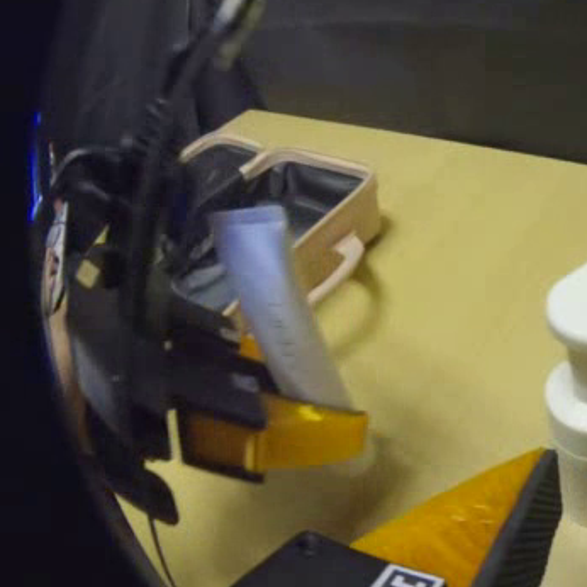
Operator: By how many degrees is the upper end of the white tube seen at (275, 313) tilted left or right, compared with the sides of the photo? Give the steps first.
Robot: Ends: upper (232, 205); lower (333, 415)
Result: Left by 26°.
